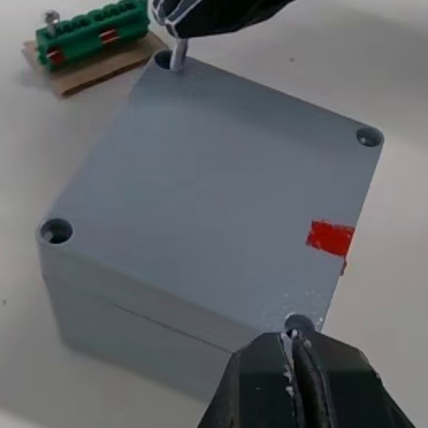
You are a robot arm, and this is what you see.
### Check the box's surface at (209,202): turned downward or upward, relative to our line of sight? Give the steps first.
Normal (right, down, forward): (0.14, -0.57, -0.81)
Result: Upward

